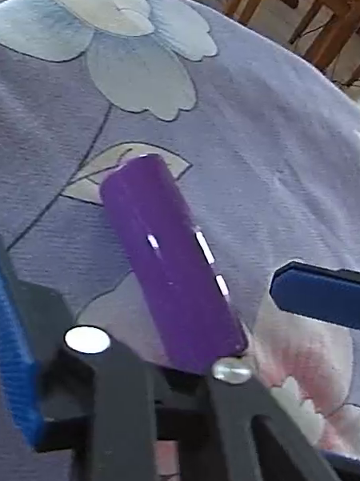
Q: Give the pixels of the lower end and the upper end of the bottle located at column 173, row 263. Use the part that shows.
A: column 214, row 367 and column 125, row 161
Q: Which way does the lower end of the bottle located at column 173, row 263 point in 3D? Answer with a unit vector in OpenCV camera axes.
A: [0.44, 0.88, -0.15]
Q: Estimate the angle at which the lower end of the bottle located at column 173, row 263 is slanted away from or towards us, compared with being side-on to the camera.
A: 7 degrees towards us
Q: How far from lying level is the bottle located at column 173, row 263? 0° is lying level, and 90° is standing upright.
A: 0 degrees
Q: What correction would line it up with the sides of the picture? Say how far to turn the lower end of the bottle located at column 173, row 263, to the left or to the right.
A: turn it 23 degrees to the left
